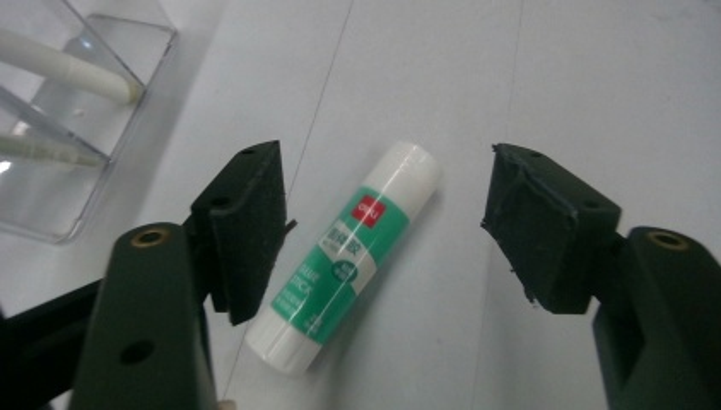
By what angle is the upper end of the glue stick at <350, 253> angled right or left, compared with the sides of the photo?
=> 35° right.
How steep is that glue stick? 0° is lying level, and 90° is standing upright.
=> 1°.
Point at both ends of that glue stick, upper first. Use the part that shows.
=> <423, 150> and <270, 365>
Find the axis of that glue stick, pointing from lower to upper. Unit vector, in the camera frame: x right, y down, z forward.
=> (0.57, -0.79, 0.23)
